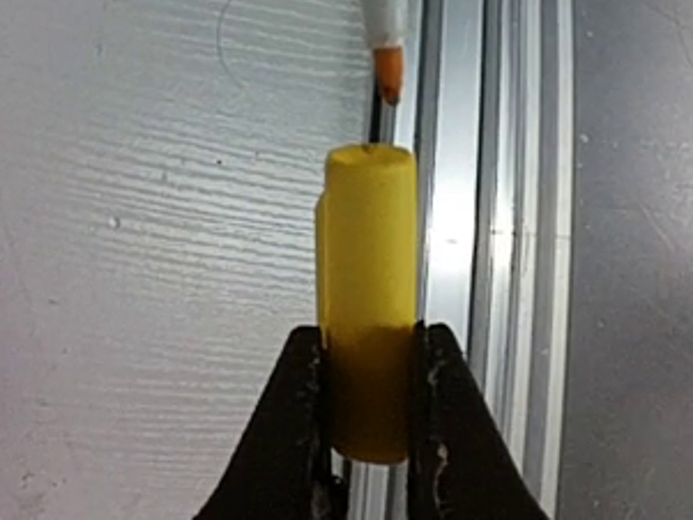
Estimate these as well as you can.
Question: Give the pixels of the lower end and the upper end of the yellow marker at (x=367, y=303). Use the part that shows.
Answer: (x=369, y=461) and (x=366, y=146)

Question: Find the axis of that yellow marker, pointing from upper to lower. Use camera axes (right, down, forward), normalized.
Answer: [0.01, 0.95, 0.30]

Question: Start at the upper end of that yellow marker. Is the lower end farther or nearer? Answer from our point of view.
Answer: Farther.

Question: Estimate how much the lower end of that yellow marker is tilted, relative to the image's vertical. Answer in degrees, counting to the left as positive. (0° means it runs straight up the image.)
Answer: 0

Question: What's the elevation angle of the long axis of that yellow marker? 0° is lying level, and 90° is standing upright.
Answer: 16°.

